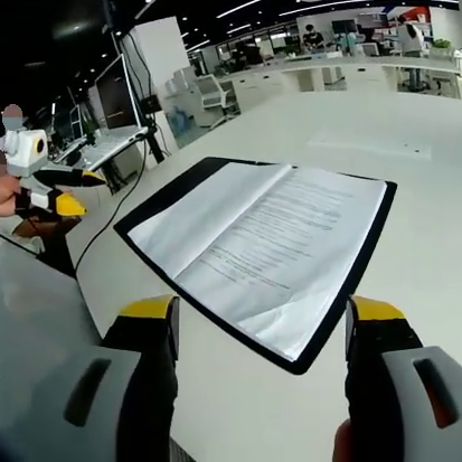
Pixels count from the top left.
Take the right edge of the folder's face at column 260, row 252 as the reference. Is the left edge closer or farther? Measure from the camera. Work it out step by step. Normal (right, down, forward): [-0.32, -0.73, -0.60]
Result: farther
